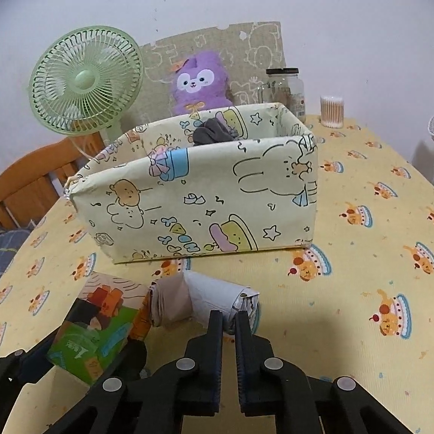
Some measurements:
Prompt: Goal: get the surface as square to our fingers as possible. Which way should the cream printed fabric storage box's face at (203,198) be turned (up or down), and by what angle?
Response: Turn it up by 32°

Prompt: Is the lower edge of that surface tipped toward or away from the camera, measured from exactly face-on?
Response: Away

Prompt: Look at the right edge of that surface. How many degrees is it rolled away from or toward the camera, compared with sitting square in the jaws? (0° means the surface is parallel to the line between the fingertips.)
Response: Toward by 2°

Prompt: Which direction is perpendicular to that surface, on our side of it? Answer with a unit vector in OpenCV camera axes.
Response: (-0.06, 0.59, -0.80)

